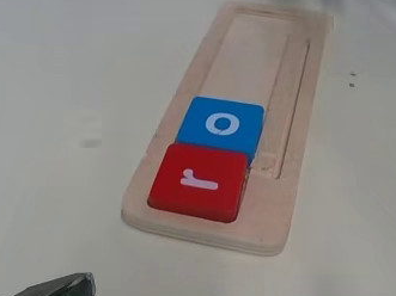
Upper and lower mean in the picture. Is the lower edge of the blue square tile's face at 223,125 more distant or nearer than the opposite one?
Nearer.
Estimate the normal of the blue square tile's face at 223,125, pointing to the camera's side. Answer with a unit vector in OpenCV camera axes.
[0.02, -0.78, -0.63]
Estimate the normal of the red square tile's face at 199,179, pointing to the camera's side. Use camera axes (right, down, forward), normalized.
[0.00, -0.75, -0.66]
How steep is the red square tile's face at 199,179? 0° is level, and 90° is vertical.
1°.
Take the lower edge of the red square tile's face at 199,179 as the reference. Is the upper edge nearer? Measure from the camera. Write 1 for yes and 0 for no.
0
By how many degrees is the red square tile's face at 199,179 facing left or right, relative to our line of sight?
0°.
